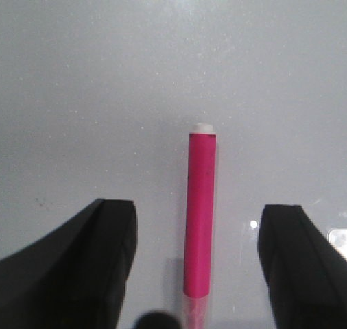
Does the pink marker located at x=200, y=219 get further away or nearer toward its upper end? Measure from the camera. nearer
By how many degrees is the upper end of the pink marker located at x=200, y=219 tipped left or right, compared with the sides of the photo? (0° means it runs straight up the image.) right by 2 deg
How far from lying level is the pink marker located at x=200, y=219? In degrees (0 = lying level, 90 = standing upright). 4 deg
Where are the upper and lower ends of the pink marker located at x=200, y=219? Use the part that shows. x=203, y=123 and x=195, y=328
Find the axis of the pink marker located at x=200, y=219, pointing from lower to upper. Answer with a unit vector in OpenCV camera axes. [0.03, -0.99, -0.13]
